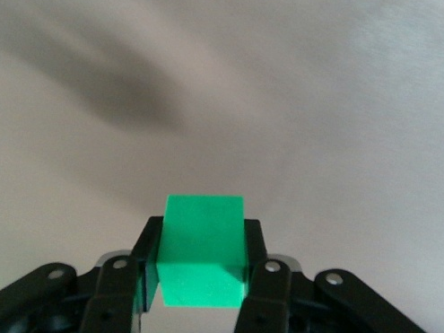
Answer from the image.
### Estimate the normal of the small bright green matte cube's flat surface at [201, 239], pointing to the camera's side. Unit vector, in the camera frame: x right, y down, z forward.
(0.03, -0.70, -0.71)

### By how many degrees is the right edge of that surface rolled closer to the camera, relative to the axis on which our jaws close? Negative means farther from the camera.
-3

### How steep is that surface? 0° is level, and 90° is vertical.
86 degrees

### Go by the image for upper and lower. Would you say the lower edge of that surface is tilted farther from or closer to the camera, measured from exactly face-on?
closer

